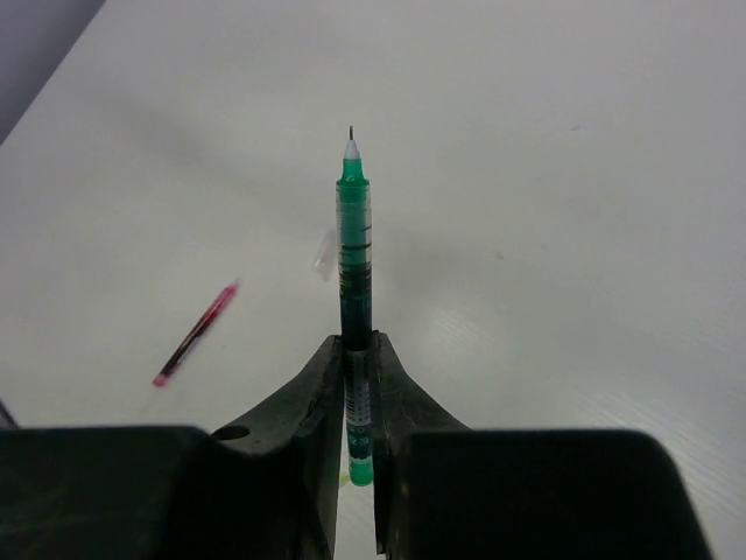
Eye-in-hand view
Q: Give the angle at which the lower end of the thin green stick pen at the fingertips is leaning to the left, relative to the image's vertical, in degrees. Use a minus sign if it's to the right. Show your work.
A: Ends: lower x=360, y=485; upper x=352, y=126
Result: -1
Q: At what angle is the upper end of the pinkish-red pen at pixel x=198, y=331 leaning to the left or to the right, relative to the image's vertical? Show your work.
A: Ends: upper x=238, y=280; lower x=155, y=386
Result: 38 degrees right.
